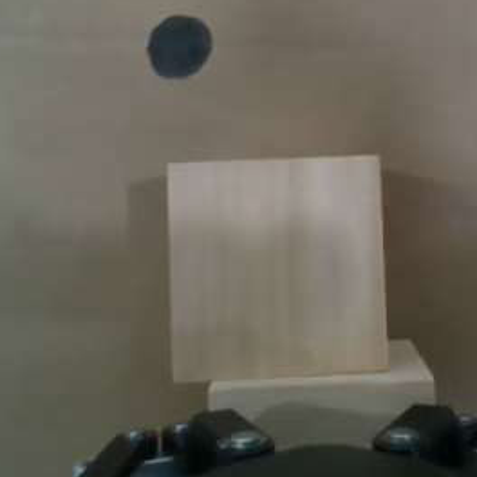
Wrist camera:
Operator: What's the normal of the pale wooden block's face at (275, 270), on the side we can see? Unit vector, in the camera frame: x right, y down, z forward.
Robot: x=-0.11, y=-0.05, z=-0.99
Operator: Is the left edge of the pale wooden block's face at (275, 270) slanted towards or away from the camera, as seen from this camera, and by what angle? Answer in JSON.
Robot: {"direction": "away", "degrees": 4}
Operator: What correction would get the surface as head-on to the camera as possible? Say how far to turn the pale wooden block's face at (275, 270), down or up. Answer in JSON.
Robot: {"turn": "down", "degrees": 1}
